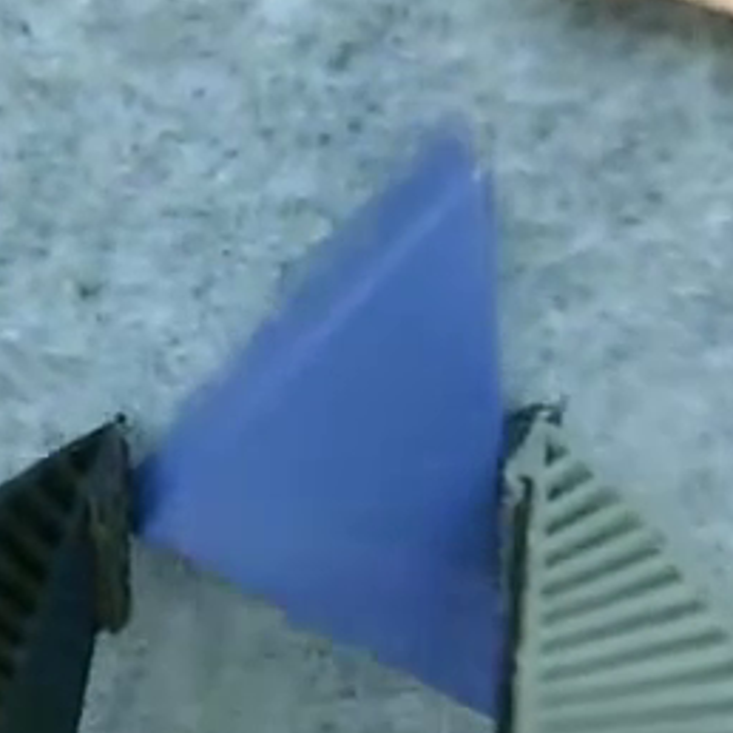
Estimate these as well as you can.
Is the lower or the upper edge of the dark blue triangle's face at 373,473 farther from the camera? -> lower
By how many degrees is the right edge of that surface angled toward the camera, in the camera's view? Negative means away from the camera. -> -9
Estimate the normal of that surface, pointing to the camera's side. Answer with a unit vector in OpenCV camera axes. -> x=0.12, y=0.54, z=-0.83
